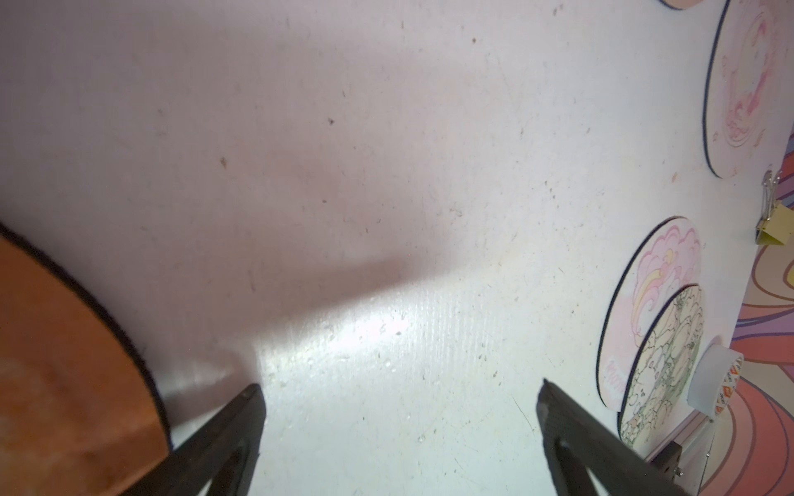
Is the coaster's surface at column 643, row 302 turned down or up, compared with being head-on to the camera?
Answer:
Down
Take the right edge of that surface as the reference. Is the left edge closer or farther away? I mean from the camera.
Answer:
Closer
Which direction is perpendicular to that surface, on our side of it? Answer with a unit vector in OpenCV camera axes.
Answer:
x=0.46, y=0.22, z=-0.86
